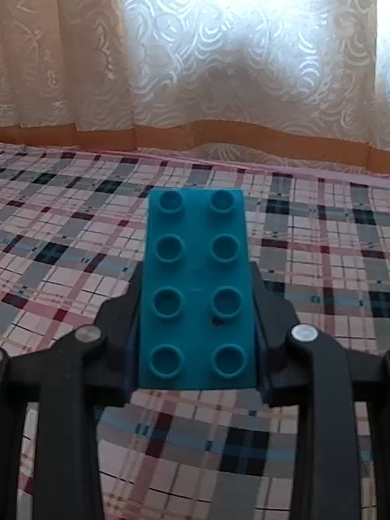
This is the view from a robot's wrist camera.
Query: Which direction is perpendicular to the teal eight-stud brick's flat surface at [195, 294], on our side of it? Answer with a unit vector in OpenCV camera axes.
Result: x=-0.03, y=-0.33, z=-0.95
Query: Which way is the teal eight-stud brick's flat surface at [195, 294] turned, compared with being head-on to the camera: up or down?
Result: Up
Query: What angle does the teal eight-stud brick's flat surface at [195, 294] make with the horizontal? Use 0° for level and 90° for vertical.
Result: 27 degrees
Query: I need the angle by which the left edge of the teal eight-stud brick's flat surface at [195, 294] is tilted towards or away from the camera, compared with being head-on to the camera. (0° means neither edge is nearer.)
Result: 2 degrees away from the camera
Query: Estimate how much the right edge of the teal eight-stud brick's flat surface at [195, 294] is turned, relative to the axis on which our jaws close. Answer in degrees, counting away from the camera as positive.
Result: -2
